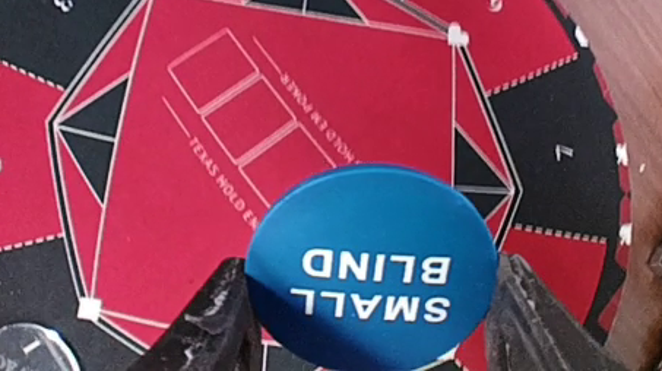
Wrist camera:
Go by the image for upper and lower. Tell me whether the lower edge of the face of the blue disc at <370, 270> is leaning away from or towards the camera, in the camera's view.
away
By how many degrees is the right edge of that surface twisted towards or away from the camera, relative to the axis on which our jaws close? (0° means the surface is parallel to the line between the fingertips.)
2° away
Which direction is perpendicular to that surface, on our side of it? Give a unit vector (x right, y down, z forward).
[-0.04, 0.35, -0.94]
